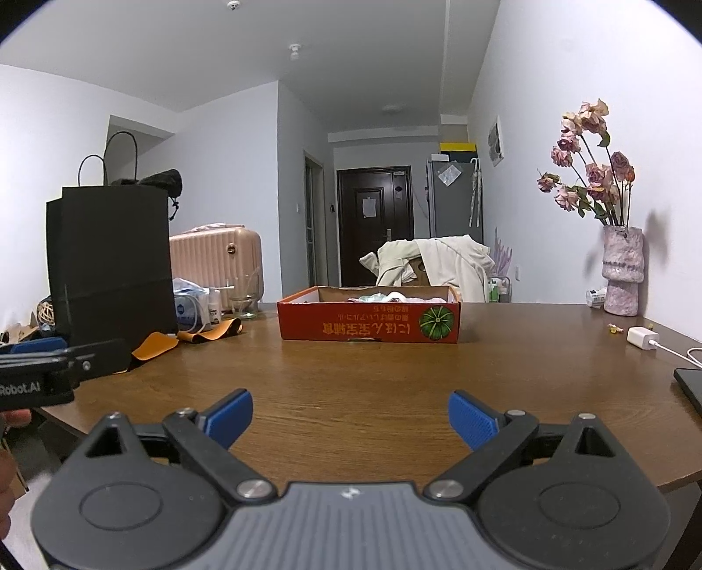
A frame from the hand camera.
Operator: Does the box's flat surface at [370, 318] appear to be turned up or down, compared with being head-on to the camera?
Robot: down
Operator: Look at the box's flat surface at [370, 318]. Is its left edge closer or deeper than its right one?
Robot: deeper
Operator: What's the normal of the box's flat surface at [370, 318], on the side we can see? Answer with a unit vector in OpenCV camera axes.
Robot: (-0.22, 0.18, -0.96)
